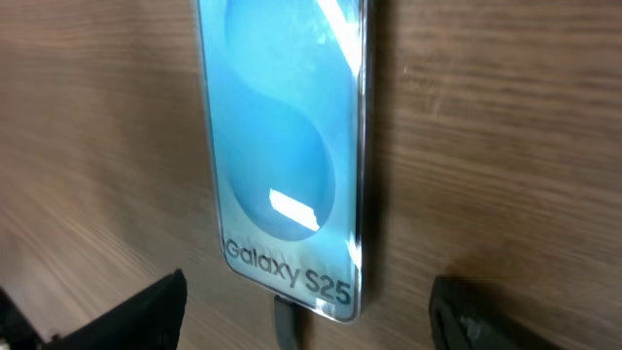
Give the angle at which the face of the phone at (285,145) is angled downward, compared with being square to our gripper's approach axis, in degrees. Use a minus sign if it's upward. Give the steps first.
Normal (right, down, forward): (-0.56, 0.23, -0.80)
Fingers: (0.00, -0.42, 0.91)
Result: -9
